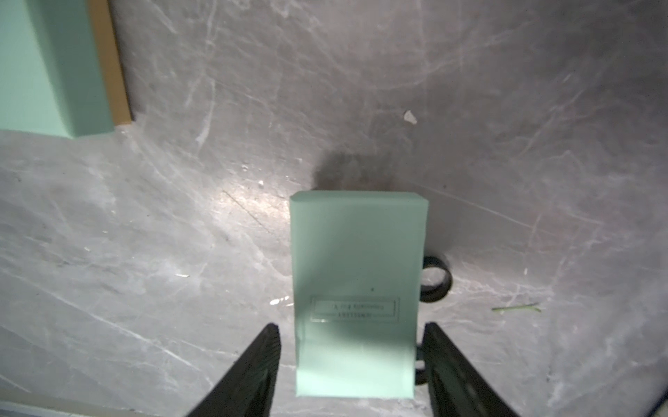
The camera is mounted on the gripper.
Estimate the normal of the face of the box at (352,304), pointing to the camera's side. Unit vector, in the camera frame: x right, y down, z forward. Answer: [-0.05, 0.17, -0.98]
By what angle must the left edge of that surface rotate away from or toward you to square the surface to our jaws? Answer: 0°.
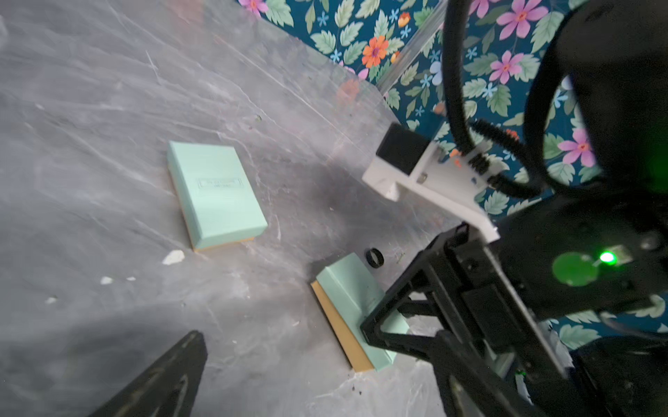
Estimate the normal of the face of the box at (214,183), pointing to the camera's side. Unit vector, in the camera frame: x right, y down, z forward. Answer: [0.60, -0.54, -0.60]
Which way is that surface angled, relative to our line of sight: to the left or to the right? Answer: To the right.
